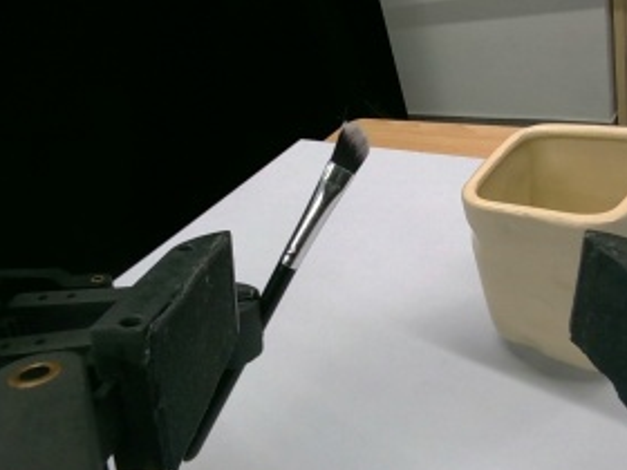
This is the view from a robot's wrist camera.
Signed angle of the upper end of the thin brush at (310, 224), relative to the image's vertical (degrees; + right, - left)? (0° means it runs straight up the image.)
29
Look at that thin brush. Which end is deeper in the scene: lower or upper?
The lower end
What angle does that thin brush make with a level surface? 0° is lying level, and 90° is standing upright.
39 deg
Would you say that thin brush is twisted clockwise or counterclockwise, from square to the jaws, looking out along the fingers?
Clockwise
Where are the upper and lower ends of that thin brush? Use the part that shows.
(363, 129) and (256, 321)
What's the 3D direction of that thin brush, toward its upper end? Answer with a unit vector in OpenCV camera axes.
[0.46, -0.83, -0.30]
